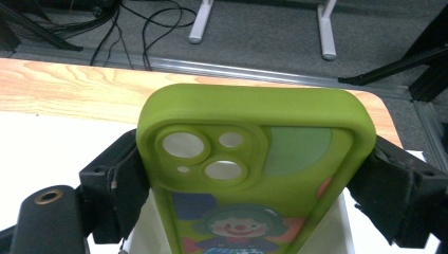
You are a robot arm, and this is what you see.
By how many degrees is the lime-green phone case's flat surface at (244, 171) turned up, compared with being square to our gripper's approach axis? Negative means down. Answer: -20
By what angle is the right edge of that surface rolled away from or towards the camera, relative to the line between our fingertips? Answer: 0°
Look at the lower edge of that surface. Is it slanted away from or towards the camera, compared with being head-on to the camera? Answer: away
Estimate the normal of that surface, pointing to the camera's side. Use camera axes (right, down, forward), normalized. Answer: [0.00, 0.62, -0.78]
